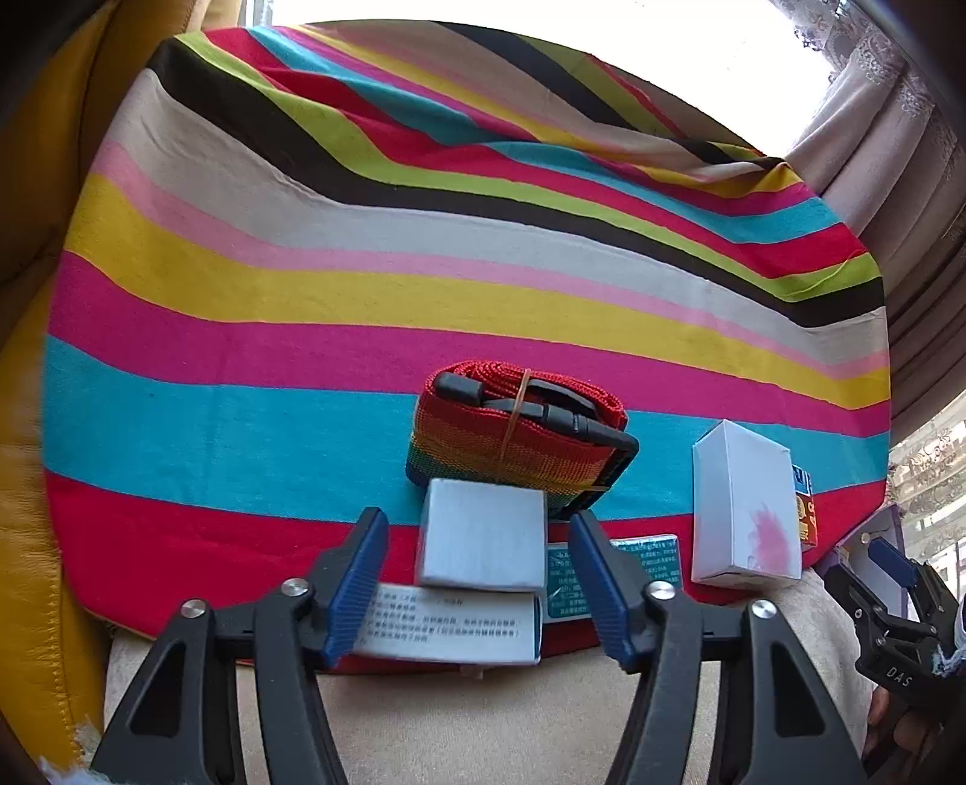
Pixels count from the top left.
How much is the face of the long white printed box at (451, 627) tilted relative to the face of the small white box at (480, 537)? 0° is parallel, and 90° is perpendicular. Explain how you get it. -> Normal (right, down, forward): x=0.19, y=-0.57, z=-0.80
Other normal: x=0.22, y=-0.55, z=-0.81
Result: 2°.
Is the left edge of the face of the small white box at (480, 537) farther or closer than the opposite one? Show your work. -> Normal (right, down, forward): x=0.22, y=-0.55, z=-0.81
Result: Closer.
